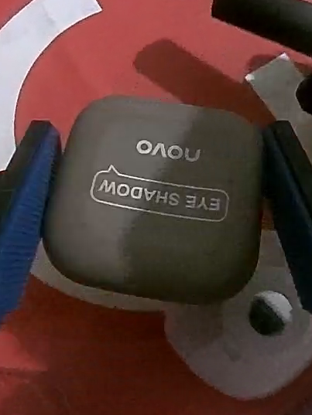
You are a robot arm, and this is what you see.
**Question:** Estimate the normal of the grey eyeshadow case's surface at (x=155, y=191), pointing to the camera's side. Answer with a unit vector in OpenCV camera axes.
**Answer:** (0.05, -0.31, -0.95)

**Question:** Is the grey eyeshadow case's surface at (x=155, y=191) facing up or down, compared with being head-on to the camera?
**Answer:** Up

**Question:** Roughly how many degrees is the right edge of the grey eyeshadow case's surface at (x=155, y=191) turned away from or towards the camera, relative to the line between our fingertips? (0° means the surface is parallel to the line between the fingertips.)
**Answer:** Away by 2°

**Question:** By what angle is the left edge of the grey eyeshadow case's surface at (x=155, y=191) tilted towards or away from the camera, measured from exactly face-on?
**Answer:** Towards by 3°

